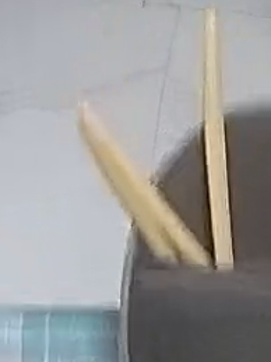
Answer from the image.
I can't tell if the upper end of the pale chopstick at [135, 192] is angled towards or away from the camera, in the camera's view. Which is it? Towards.
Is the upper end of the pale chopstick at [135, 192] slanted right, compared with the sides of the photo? No.
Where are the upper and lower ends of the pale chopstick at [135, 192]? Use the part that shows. [75, 109] and [198, 273]
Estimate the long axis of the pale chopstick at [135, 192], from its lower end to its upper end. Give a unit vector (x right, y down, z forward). [-0.46, -0.61, -0.65]
